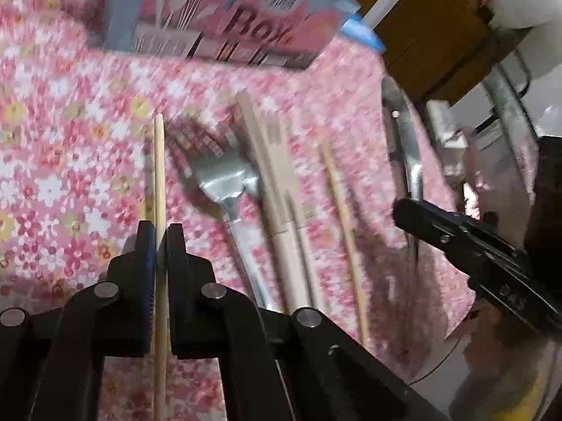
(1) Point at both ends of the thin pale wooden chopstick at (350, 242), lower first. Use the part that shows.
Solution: (365, 347) and (321, 139)
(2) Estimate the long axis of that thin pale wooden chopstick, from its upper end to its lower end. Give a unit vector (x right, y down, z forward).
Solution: x=0.22, y=0.95, z=-0.23
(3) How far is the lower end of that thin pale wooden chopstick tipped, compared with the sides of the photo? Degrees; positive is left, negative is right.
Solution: -12
